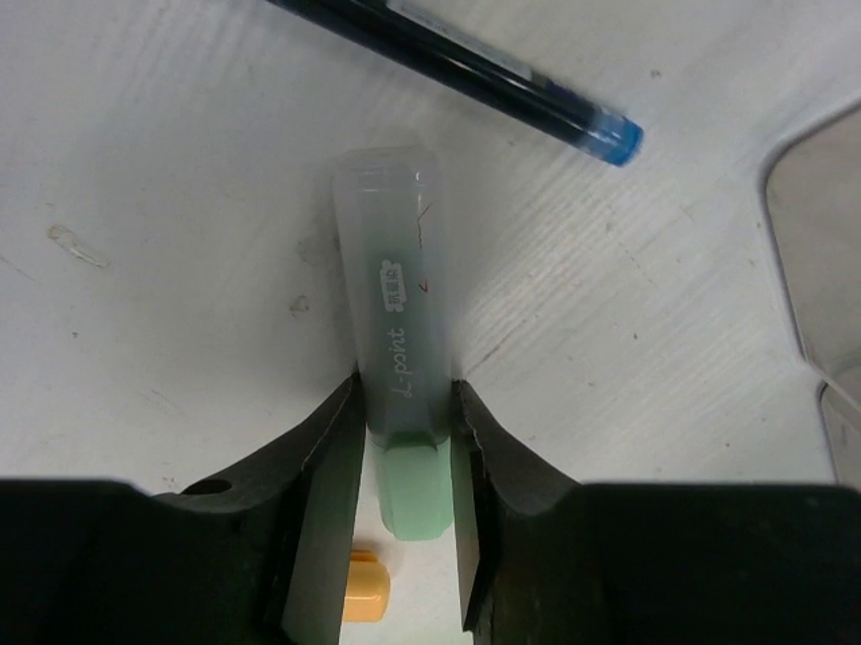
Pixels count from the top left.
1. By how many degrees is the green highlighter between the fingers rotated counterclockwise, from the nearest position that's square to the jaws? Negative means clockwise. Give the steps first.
Ends: upper (385, 149); lower (417, 540)
Axis, lower to upper (right, down, forward): [-0.04, -0.87, -0.49]
Fingers: [0.01, -0.77, 0.64]
Result: 3
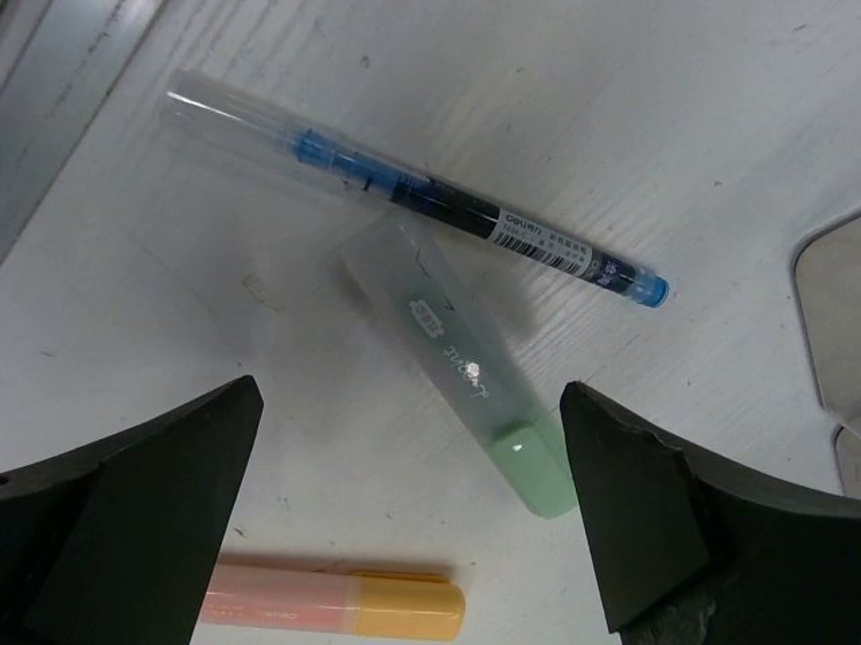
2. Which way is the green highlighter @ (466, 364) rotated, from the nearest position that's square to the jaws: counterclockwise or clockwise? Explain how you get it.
Ends: upper (370, 225); lower (567, 510)
Axis, lower to upper (right, down, forward): [-0.53, -0.76, -0.38]
Fingers: [0.01, -0.77, 0.64]
Result: counterclockwise
